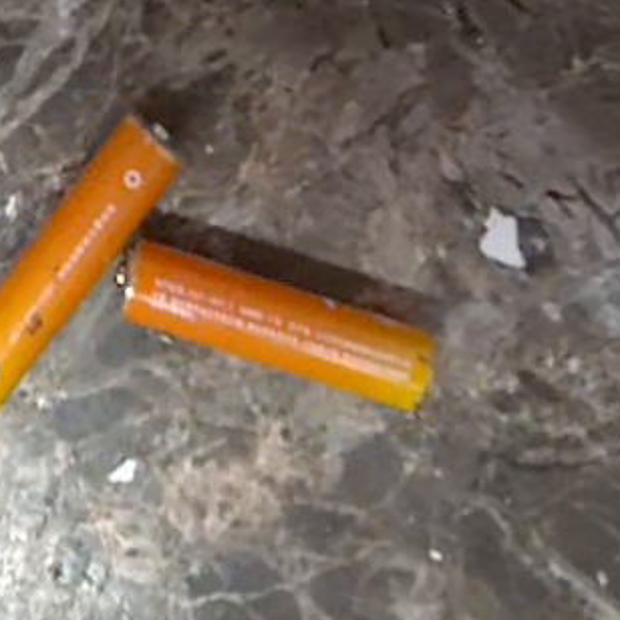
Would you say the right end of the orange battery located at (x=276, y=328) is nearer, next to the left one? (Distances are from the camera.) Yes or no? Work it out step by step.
Ends: right (x=433, y=381); left (x=128, y=279)
Axis, left to right (right, down, forward): [0.94, 0.26, 0.20]
Result: no
